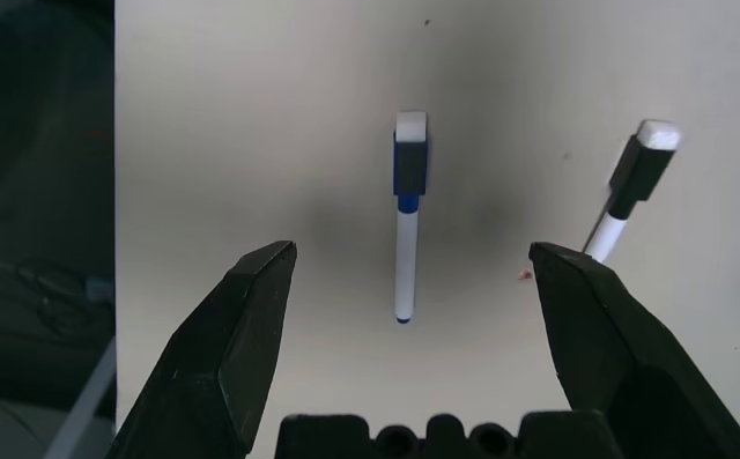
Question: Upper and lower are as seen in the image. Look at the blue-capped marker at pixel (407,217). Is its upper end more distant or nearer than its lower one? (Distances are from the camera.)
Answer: nearer

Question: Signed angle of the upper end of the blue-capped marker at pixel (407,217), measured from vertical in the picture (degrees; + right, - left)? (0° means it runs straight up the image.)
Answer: 3

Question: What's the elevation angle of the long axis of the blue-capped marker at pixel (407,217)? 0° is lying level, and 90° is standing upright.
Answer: 4°

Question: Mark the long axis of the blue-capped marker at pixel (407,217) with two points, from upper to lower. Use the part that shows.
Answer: (413,111) and (401,323)

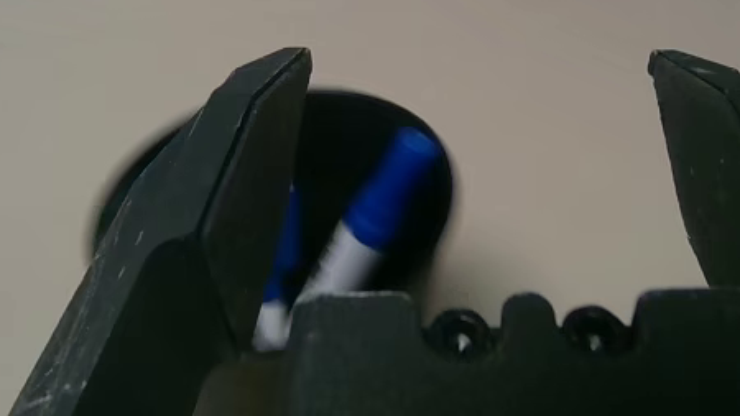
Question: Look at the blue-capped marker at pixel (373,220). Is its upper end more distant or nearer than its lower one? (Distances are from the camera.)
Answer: nearer

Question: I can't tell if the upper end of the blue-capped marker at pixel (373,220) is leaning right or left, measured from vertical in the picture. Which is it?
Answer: right

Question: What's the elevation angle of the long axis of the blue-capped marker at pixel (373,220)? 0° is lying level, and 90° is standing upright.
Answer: 49°

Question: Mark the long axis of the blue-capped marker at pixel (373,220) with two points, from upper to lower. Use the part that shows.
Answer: (425,134) and (317,312)

